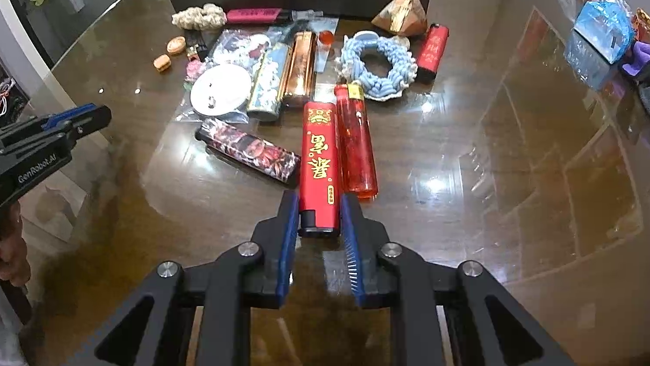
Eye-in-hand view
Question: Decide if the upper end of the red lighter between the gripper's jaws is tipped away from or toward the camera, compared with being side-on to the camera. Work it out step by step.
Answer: Ends: upper 320,102; lower 318,237
Axis, lower to upper (right, down, forward): x=0.00, y=-0.92, z=0.39
Result: away

